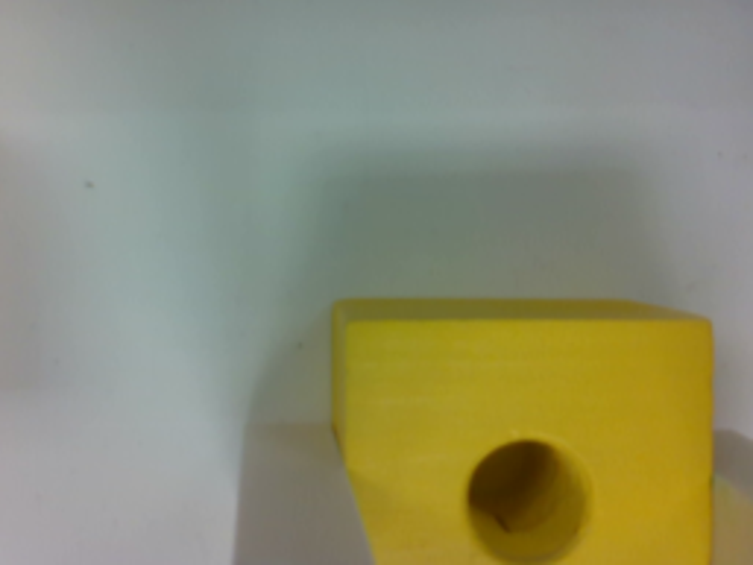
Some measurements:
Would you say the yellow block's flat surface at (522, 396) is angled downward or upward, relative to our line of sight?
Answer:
Downward
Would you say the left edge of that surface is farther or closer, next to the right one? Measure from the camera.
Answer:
Closer
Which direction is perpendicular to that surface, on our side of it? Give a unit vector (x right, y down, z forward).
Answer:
[0.08, 0.08, -0.99]
